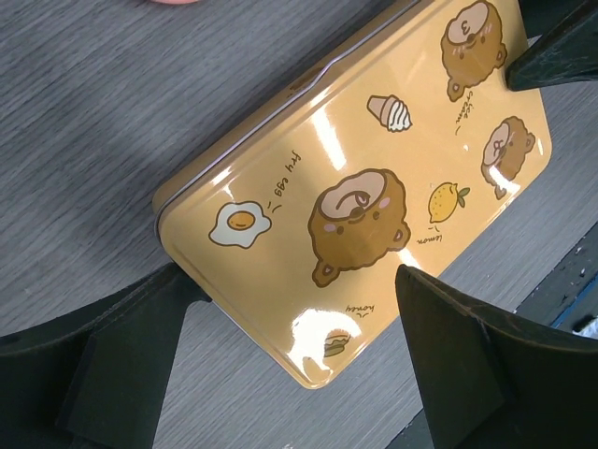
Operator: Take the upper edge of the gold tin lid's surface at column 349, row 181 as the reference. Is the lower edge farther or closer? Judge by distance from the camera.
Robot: Farther
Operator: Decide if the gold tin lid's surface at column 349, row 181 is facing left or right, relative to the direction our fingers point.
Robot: Right
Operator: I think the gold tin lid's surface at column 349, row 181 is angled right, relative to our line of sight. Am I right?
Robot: Yes
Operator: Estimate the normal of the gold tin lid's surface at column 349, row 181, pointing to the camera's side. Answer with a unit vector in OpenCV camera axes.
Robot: (0.40, 0.26, -0.88)
